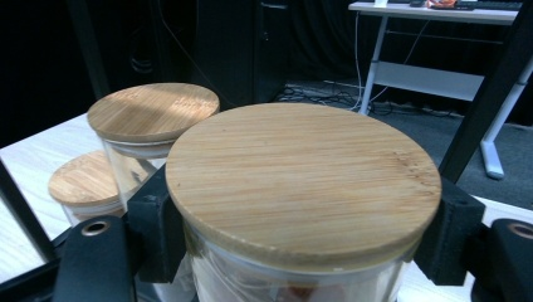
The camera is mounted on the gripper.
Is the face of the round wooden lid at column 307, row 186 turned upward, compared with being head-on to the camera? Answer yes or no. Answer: yes
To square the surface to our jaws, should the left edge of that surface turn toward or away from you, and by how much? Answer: turn it away from me by 1 degree
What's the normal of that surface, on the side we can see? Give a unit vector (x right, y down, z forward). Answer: (0.02, -0.83, -0.55)
